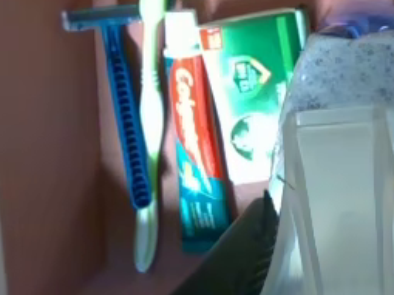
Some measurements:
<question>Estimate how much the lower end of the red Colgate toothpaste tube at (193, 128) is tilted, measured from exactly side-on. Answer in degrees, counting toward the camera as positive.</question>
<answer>-25</answer>
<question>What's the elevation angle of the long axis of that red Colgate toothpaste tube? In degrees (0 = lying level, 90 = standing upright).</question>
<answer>5°</answer>
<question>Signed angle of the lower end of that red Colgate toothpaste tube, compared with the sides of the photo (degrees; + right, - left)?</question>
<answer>8</answer>
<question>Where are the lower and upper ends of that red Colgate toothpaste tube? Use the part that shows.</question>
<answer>(209, 250) and (177, 10)</answer>
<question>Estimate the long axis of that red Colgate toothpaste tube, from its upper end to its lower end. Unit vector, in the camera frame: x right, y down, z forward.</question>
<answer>(0.14, 0.89, 0.43)</answer>
